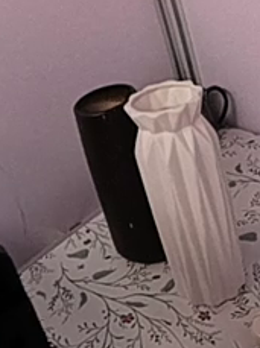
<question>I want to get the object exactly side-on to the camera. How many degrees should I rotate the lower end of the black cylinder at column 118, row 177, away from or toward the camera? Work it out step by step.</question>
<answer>Ends: lower column 142, row 265; upper column 93, row 89
Axis, upper to lower (right, down, forward): x=0.22, y=0.85, z=0.47
Result: Turn it toward the camera by 29°</answer>
